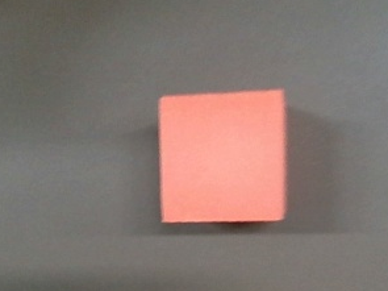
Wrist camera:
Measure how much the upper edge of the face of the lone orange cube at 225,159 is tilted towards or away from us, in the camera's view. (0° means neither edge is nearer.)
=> Away by 1°
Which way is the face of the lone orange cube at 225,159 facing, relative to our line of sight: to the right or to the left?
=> Left
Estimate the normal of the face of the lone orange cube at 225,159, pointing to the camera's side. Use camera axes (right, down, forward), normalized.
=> [-0.22, -0.04, -0.97]
